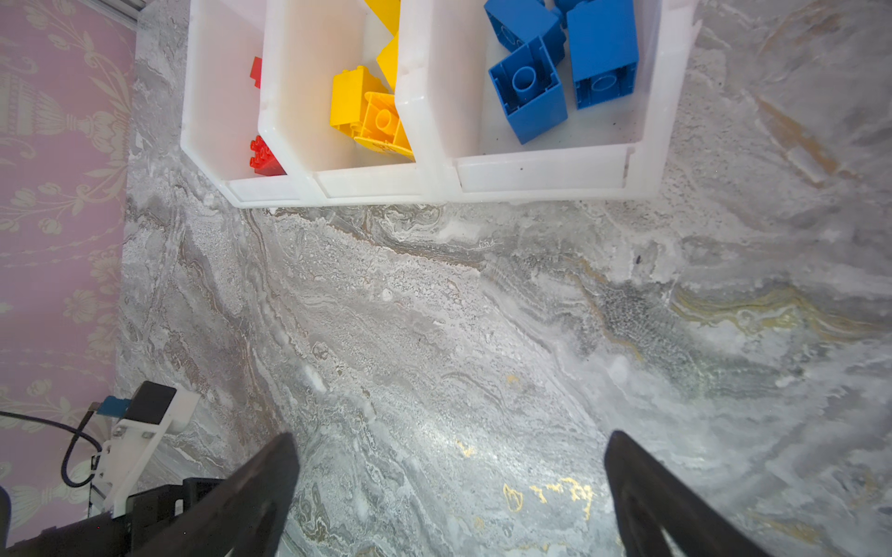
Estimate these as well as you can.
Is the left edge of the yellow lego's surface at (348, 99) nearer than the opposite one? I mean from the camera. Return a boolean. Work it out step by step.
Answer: Normal (right, down, forward): [-0.45, -0.02, -0.89]
Result: False
